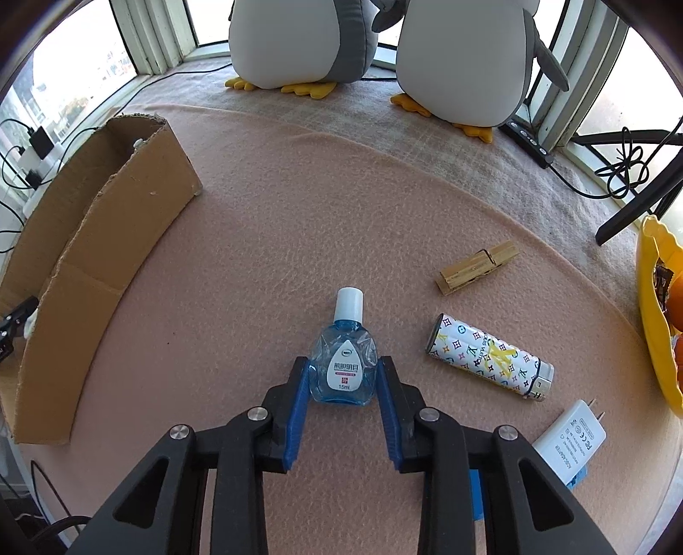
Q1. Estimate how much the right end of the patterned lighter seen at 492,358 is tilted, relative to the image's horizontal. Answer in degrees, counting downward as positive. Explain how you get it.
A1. Ends: right 551,386; left 432,331
Result: 25

